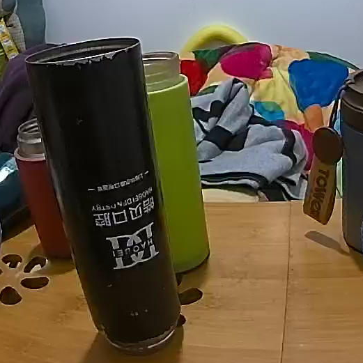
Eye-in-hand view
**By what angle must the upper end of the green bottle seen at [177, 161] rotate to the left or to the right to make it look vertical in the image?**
Turn it 8 deg right.

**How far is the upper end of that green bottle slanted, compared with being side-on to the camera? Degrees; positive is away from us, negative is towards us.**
-25

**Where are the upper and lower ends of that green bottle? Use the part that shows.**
[162, 51] and [192, 271]

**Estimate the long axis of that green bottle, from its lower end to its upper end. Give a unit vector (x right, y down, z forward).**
[-0.12, -0.89, -0.44]

